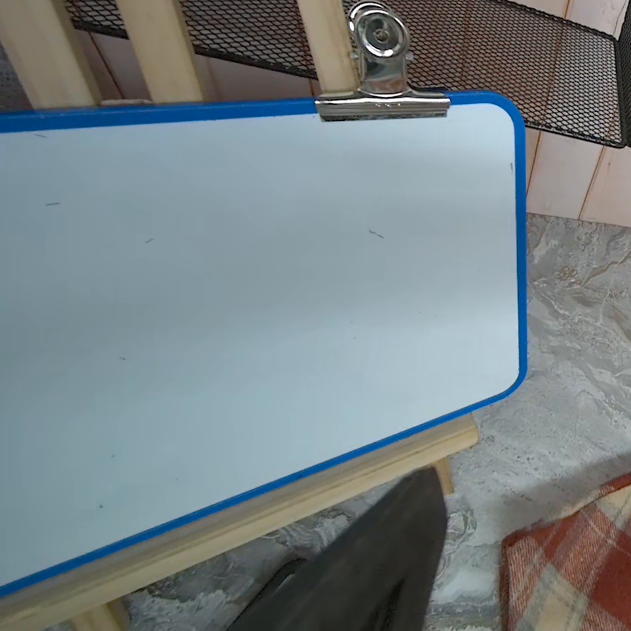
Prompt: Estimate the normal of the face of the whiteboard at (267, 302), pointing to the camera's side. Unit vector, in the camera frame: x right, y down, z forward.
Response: [0.06, 0.61, -0.79]

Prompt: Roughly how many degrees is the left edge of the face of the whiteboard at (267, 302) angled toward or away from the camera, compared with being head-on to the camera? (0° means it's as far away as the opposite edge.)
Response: 0 deg.

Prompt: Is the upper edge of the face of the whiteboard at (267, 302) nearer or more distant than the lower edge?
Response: Nearer.

